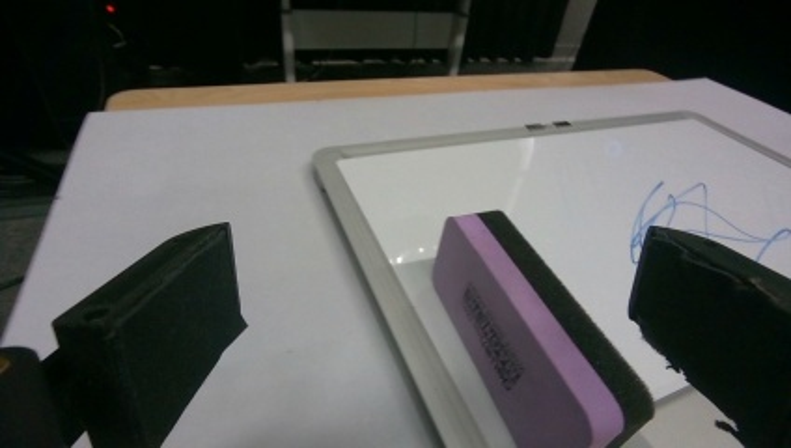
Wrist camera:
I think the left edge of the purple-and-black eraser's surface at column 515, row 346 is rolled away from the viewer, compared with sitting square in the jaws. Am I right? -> yep
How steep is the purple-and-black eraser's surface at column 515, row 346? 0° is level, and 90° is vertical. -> 87 degrees
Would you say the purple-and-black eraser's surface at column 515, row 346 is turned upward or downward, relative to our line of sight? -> downward
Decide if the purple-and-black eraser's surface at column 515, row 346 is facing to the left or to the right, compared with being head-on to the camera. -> to the left
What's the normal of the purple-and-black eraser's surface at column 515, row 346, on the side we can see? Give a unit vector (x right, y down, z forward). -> x=-0.93, y=0.12, z=-0.34
